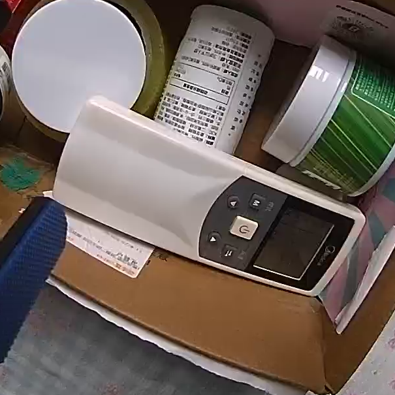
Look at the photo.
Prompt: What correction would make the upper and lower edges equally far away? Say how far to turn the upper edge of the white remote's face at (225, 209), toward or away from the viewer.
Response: turn it 24° away from the viewer

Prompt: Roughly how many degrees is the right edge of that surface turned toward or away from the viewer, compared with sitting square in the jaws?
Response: 4° away

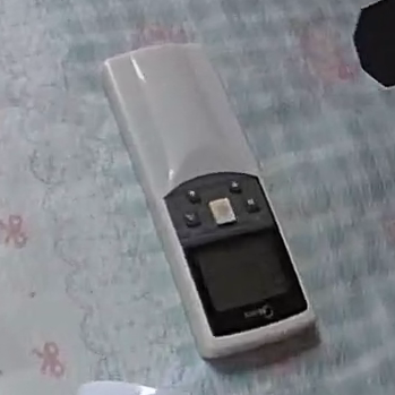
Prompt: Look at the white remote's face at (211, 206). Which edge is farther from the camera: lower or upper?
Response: upper

